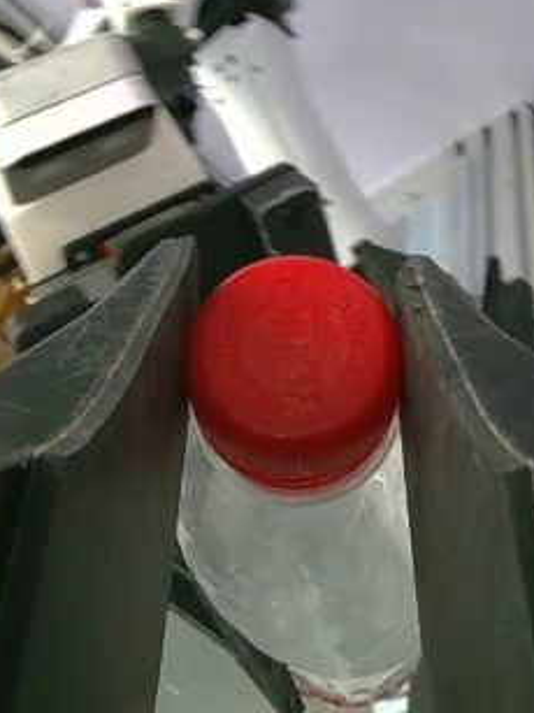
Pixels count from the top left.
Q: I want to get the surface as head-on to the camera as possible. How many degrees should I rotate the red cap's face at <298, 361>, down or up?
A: turn it 21° down
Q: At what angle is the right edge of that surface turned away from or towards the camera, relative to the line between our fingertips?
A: 2° away from the camera
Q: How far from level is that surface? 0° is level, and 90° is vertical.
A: 50°
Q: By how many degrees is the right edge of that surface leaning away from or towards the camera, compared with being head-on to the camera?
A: 2° away from the camera
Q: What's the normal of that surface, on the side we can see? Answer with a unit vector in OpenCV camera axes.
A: (0.01, -0.36, -0.93)
